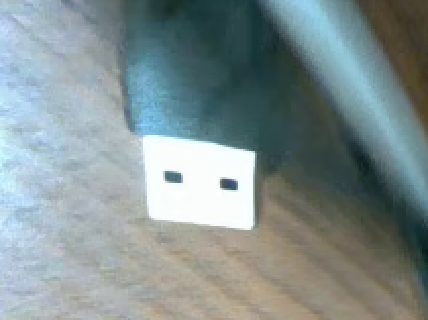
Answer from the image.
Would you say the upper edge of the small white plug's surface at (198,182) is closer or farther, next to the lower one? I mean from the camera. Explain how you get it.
Normal (right, down, forward): (0.05, 0.50, -0.86)
Result: Closer
